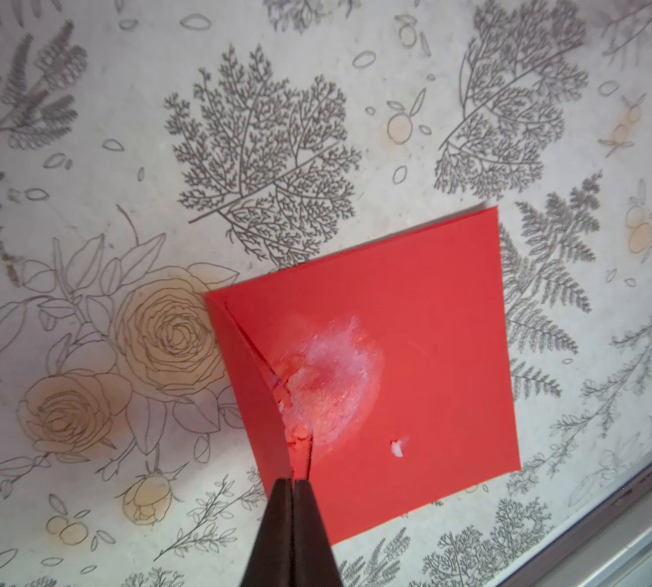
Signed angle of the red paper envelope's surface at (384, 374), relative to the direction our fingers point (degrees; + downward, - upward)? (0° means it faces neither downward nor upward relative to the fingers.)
-15

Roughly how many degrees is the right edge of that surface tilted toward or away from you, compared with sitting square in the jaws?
away by 13°

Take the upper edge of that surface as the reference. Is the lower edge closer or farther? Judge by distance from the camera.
farther

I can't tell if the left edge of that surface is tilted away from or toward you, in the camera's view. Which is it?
toward

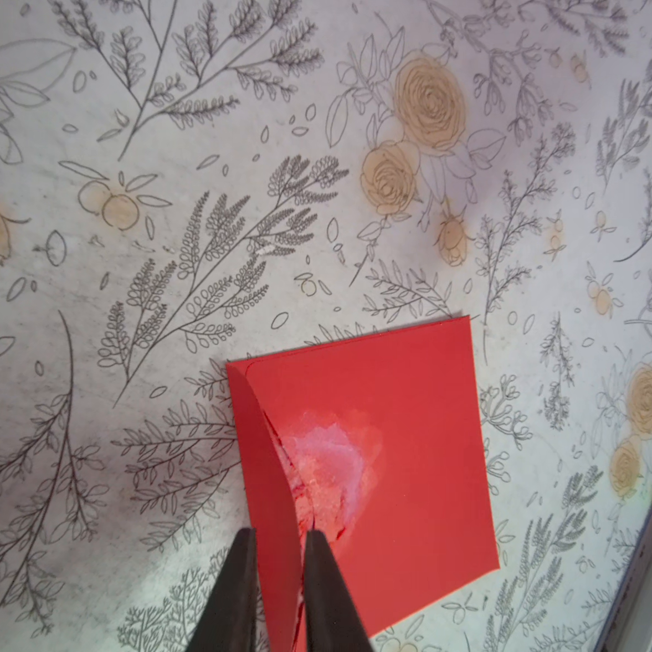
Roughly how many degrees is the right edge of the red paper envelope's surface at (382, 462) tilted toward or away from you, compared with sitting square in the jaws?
away by 22°

